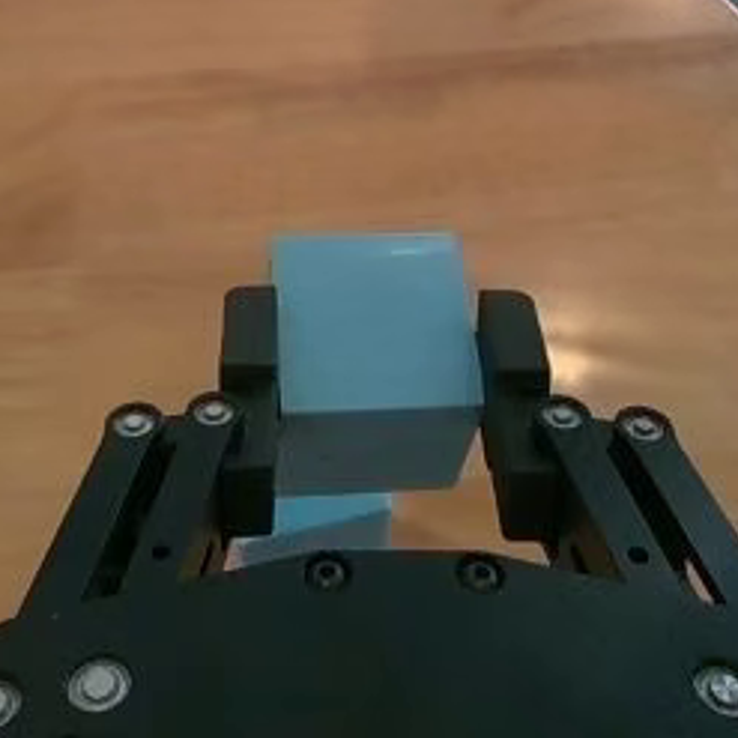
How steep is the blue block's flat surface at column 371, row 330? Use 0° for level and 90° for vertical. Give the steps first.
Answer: Normal (right, down, forward): (0.06, -0.56, -0.83)
Up: (0.04, -0.52, -0.85)
Result: 3 degrees.
